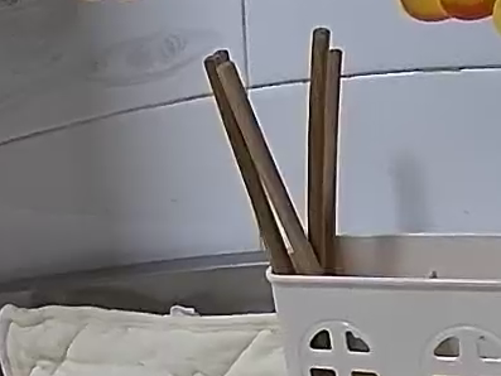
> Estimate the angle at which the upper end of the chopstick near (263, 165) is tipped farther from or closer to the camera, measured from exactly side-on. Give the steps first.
Ends: upper (215, 53); lower (314, 277)
Axis, lower to upper (right, down, forward): [-0.43, -0.86, -0.28]
Result: closer to the camera by 16 degrees
